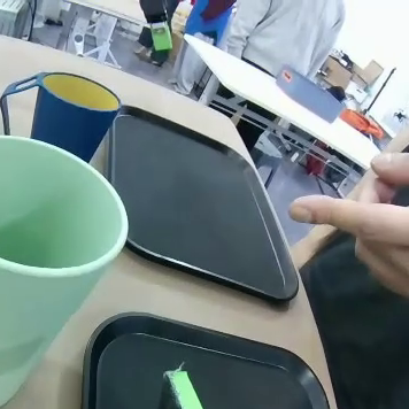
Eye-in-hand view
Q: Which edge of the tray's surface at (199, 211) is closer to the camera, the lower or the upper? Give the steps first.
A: Normal (right, down, forward): x=0.50, y=-0.73, z=-0.46
Result: Lower.
